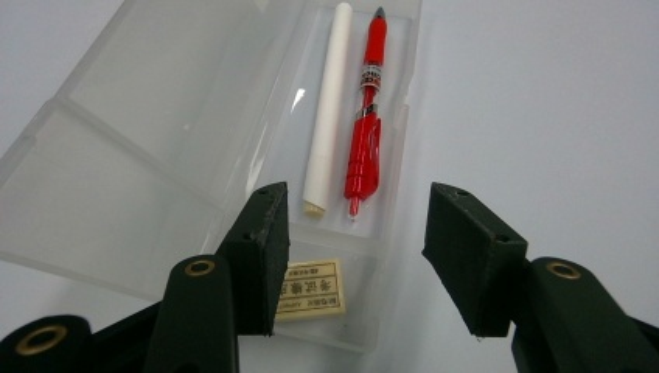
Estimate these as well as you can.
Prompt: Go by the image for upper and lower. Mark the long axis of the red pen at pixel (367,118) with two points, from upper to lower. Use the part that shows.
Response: (377,8) and (358,217)

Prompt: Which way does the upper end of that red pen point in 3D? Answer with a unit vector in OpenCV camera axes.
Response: [0.12, -0.90, 0.42]

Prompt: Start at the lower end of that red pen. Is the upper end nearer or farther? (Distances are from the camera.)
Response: Farther.

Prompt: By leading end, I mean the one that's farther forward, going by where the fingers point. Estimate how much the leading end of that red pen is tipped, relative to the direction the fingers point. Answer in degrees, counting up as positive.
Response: 47

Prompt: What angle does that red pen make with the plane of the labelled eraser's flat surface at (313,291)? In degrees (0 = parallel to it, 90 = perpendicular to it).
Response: 0 degrees.

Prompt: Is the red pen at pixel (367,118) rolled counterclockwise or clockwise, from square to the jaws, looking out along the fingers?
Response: Clockwise.

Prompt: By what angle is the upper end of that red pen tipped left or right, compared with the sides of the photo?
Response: 5 degrees right.

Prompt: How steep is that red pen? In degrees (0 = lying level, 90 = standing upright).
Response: 1 degree.

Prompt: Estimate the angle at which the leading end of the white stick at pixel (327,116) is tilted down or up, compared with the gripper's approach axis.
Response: 46 degrees up.

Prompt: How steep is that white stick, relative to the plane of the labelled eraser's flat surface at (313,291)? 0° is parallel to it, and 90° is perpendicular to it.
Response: 1 degree.

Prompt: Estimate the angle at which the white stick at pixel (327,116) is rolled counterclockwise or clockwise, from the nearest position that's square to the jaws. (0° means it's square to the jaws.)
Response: 9 degrees clockwise.

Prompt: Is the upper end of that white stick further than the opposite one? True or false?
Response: True.

